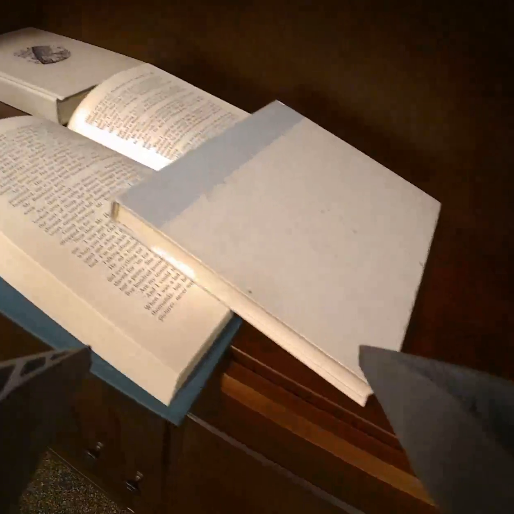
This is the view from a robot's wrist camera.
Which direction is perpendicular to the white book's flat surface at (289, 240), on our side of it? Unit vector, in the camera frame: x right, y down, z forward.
(0.34, -0.62, -0.71)
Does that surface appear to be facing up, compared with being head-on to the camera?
Yes.
